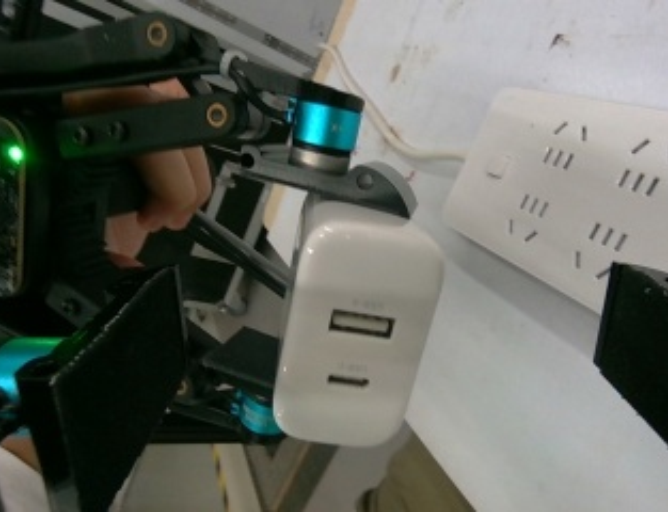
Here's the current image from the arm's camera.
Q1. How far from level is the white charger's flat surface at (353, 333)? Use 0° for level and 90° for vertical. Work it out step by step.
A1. Normal (right, down, forward): [0.00, 0.26, -0.96]
Up: [-0.83, -0.21, -0.52]
Result: 64 deg

